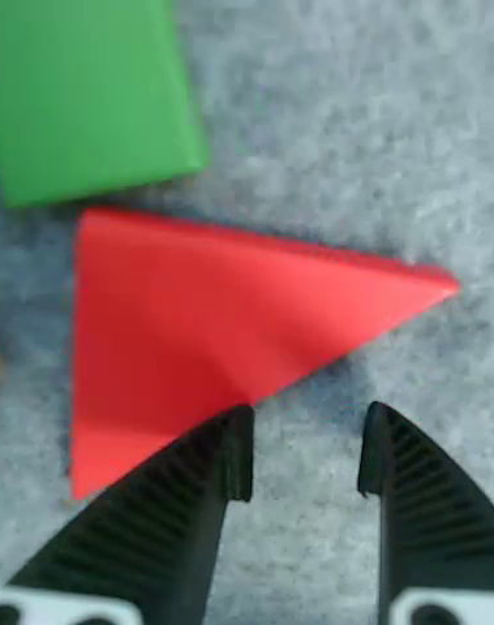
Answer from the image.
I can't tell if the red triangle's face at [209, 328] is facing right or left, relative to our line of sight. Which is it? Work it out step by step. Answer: Normal (right, down, forward): (-0.09, 0.43, -0.90)
Result: left
